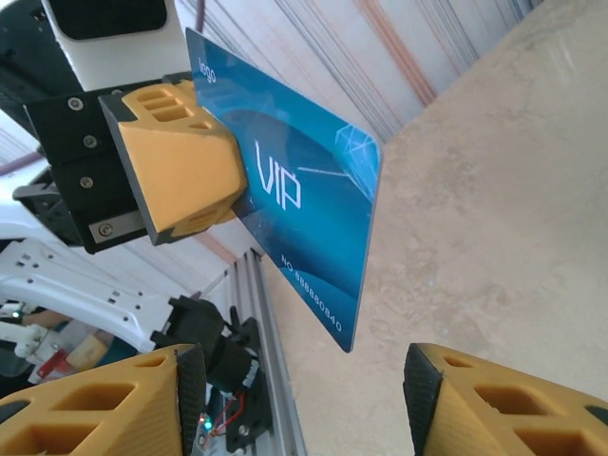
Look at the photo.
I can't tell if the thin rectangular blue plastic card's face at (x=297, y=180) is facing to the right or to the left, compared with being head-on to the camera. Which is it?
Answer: Left
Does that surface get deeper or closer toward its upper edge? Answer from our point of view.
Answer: Closer
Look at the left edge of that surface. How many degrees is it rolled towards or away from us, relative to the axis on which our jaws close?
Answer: 57 deg away
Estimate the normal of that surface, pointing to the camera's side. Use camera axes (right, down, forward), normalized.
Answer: [-0.84, 0.33, -0.43]
